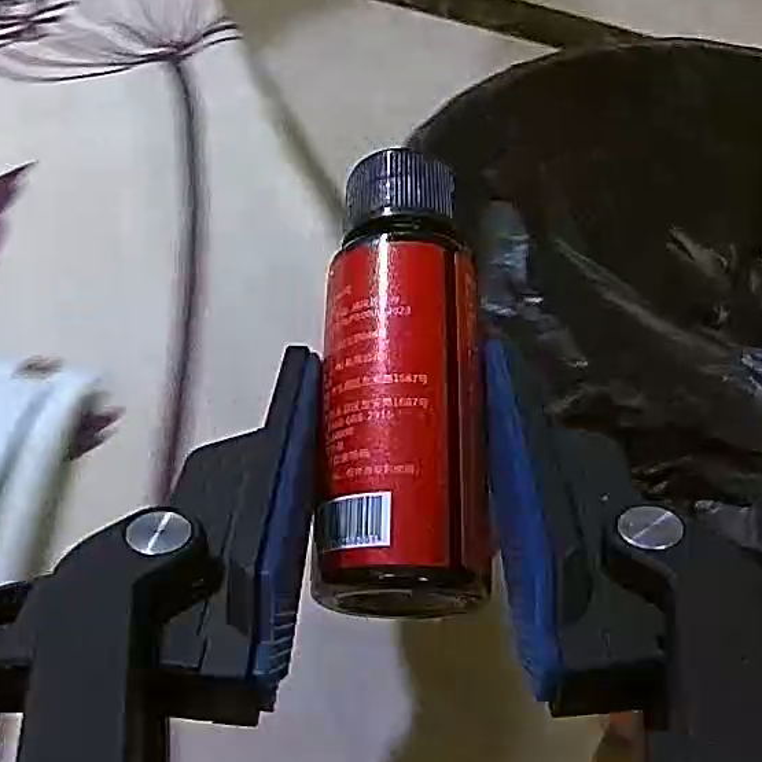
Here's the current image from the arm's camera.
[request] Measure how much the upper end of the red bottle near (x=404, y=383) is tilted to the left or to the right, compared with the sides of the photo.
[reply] left by 1°
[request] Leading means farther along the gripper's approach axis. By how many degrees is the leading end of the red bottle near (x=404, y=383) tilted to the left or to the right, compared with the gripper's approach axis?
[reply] 0°
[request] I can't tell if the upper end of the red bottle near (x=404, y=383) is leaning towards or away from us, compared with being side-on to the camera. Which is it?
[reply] away
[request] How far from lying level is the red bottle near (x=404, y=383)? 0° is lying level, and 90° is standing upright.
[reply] 6°
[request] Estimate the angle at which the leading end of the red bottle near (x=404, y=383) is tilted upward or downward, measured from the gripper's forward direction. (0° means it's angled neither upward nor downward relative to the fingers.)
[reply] up by 36°
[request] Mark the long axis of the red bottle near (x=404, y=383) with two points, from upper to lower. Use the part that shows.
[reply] (x=401, y=147) and (x=406, y=617)
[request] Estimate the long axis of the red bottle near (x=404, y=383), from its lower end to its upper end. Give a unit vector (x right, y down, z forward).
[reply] x=0.01, y=-0.92, z=0.40
